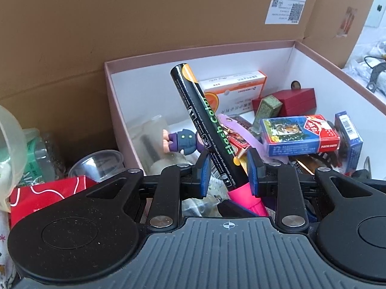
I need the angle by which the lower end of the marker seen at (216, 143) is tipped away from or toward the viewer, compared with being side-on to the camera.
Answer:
2 degrees toward.
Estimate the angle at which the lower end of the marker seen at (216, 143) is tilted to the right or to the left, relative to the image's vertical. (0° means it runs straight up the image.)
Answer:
27 degrees right.
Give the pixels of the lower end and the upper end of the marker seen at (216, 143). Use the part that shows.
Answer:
(257, 220) and (178, 64)
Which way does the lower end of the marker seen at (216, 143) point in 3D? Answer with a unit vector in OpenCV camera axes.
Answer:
[0.44, 0.90, -0.08]
